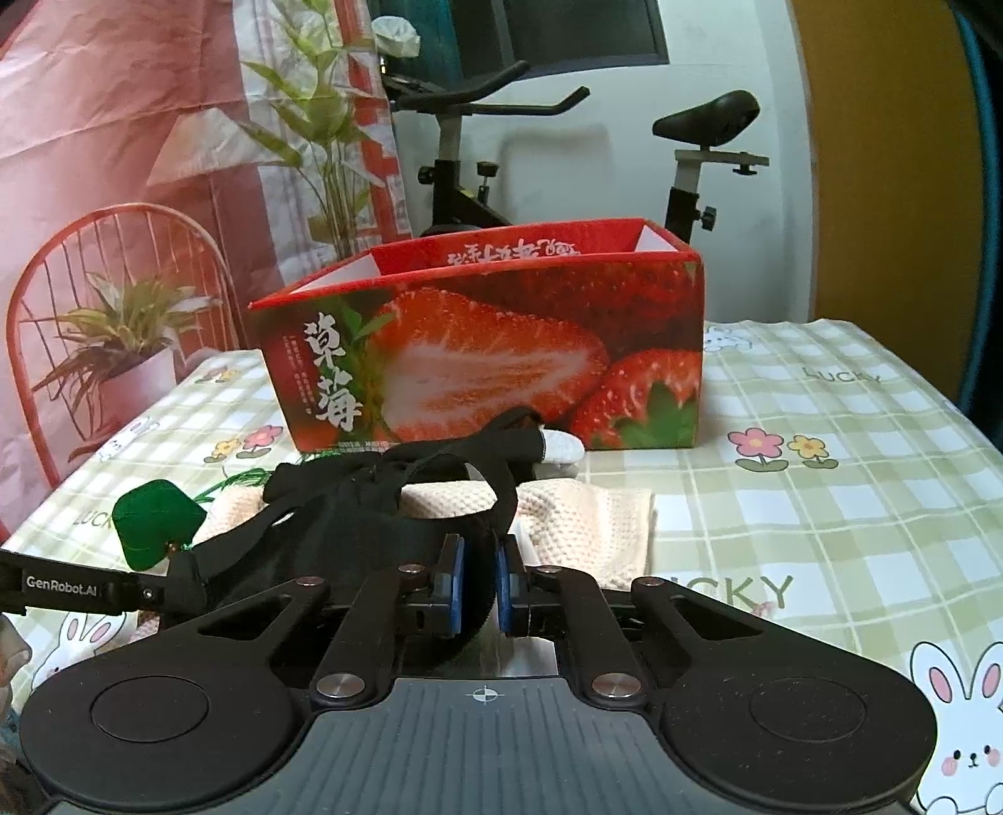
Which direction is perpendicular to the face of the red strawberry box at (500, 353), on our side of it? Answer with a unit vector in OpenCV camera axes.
(-0.17, 0.47, -0.87)
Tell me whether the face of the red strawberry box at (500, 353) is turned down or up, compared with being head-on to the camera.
Down
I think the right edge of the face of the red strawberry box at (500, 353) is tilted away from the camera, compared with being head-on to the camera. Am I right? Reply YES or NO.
NO
